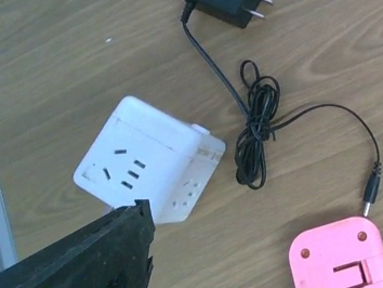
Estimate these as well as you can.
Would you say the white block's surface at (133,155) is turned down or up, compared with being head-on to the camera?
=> up
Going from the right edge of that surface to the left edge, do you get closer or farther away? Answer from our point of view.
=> farther away
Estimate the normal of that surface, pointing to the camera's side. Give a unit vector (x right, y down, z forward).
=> [-0.38, -0.15, -0.91]
